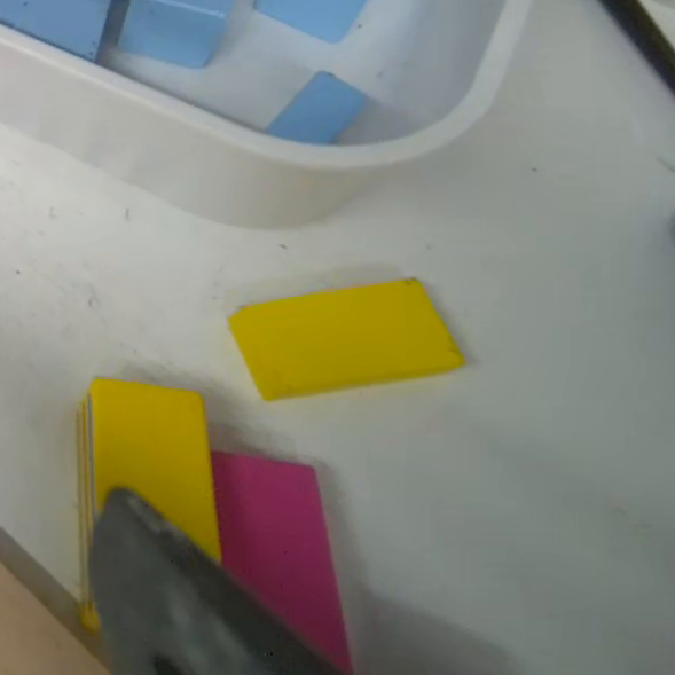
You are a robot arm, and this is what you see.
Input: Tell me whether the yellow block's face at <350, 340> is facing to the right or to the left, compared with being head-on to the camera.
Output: Right.
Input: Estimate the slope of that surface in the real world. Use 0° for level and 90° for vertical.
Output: 2 deg.
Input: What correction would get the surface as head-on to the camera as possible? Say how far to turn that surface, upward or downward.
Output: Turn it 22 deg down.
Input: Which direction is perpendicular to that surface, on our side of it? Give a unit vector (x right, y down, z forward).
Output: x=0.35, y=-0.35, z=-0.87
